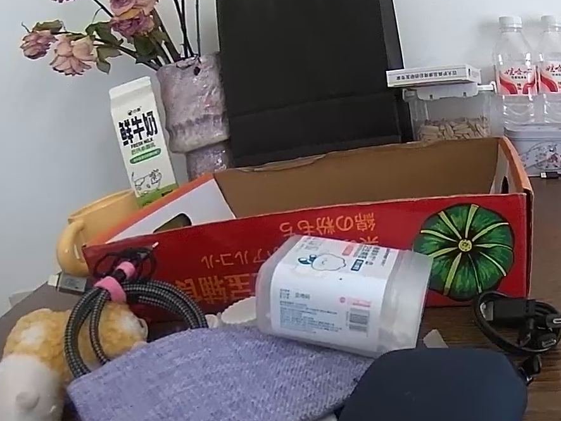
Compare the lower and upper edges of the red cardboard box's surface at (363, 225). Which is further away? The lower edge
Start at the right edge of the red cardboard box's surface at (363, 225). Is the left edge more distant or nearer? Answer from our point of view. More distant
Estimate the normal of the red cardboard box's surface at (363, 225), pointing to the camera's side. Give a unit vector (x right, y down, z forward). x=-0.35, y=0.34, z=-0.88
